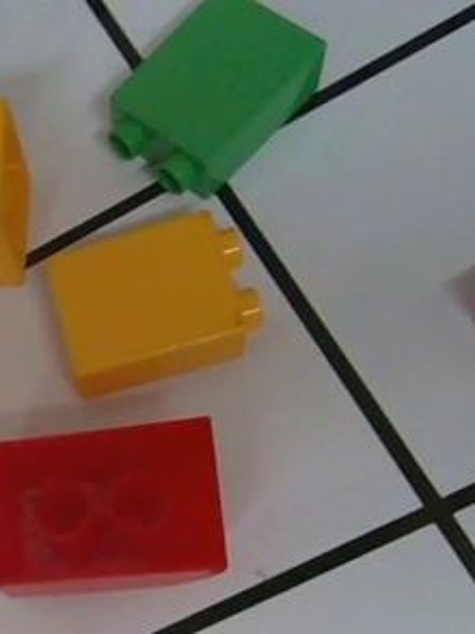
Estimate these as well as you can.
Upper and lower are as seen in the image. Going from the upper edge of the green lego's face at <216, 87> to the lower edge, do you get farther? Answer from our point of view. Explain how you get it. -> Normal (right, down, forward): [0.03, -0.41, -0.91]
Result: No
